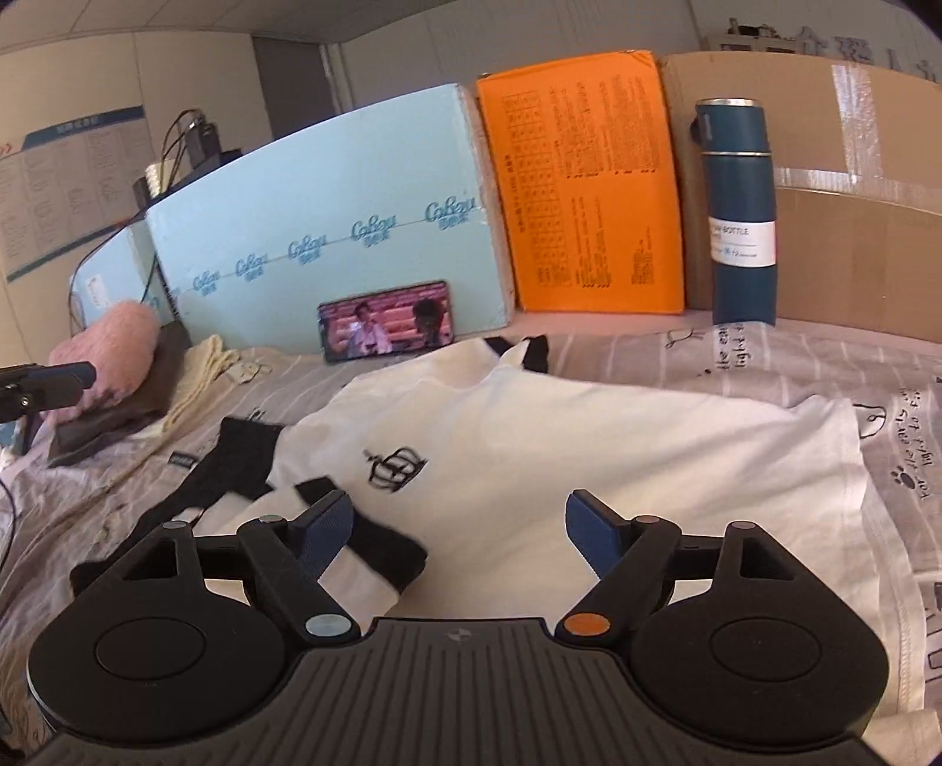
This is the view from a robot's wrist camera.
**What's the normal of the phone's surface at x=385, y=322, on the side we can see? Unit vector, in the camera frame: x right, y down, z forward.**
[-0.20, 0.10, -0.97]

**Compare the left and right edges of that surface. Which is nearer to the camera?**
right

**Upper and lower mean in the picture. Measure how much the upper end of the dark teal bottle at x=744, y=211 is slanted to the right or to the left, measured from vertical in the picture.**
left by 3°

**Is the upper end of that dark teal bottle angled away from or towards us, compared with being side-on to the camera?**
towards

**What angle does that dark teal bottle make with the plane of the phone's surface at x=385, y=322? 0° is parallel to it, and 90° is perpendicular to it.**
24°

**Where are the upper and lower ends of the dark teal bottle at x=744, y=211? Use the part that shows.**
x=730, y=98 and x=744, y=326

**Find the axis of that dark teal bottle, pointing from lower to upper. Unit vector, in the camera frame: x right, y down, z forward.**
[-0.20, -0.86, -0.46]

